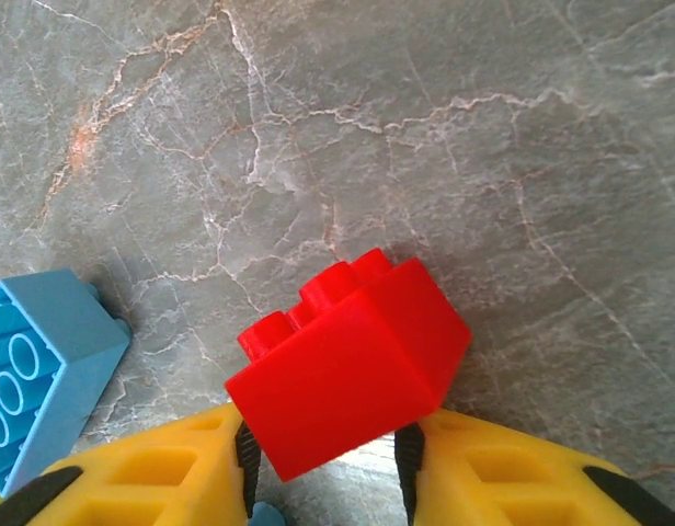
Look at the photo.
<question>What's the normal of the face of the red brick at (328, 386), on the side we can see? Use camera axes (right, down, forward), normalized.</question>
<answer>x=-0.33, y=0.20, z=-0.92</answer>
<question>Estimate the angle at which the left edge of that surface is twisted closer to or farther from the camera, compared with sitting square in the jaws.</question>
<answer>farther from the camera by 20°</answer>
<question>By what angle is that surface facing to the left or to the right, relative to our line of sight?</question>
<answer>to the left by 23°</answer>
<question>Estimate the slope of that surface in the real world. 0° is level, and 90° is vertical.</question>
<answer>6°</answer>
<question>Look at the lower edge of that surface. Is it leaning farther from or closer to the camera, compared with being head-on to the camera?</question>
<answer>farther from the camera</answer>
